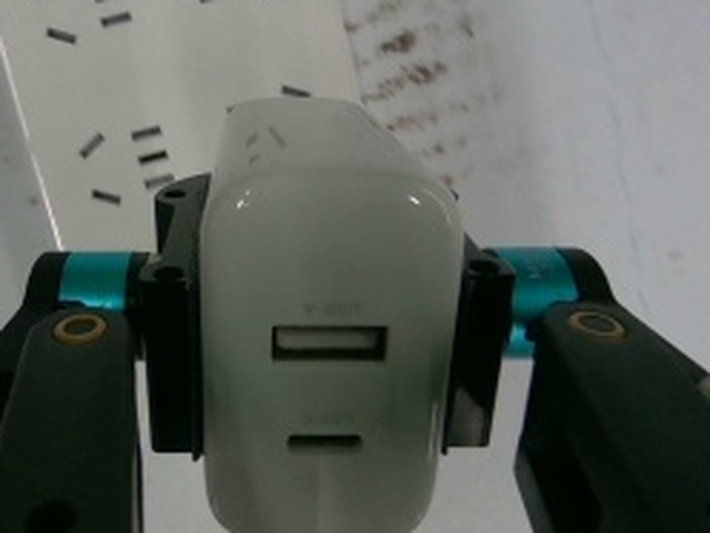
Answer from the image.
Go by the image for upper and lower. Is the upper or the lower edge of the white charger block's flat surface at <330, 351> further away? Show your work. Normal (right, down, forward): [0.17, 0.38, -0.91]
Result: Lower
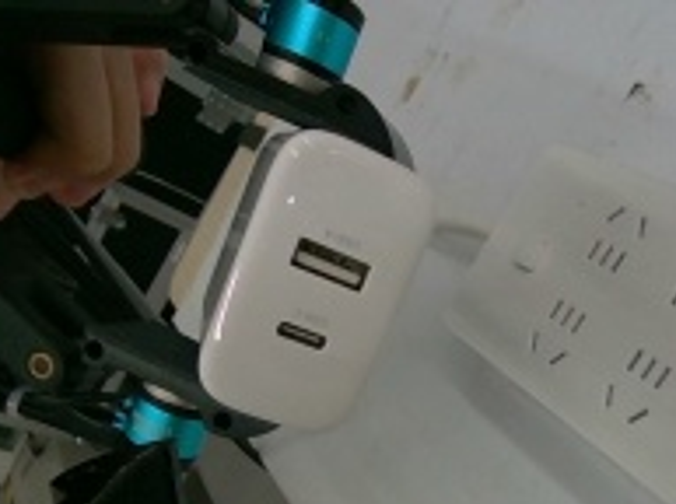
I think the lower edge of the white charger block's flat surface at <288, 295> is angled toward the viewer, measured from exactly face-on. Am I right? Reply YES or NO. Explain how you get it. Normal (right, down, forward): [0.04, 0.09, -0.99]
Result: NO
